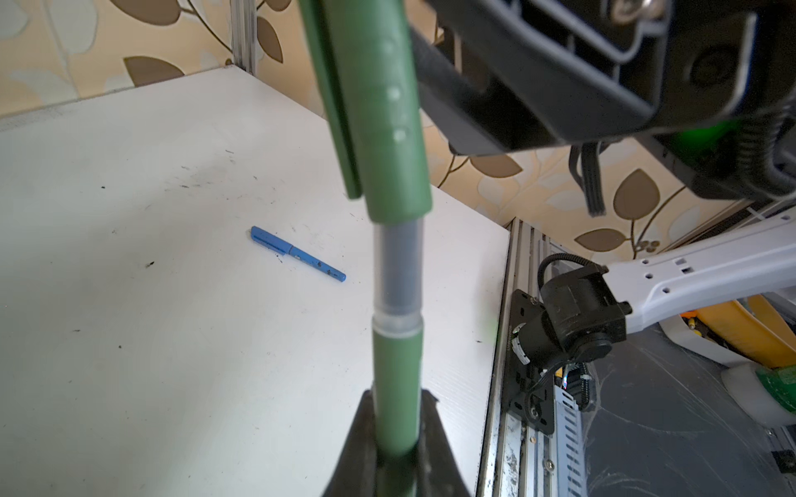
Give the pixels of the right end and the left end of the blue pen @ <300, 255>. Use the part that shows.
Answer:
<345, 278> and <249, 231>
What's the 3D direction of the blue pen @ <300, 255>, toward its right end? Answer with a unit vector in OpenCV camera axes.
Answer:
x=0.90, y=0.43, z=0.07
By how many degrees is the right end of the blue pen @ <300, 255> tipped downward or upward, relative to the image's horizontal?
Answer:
26 degrees downward.
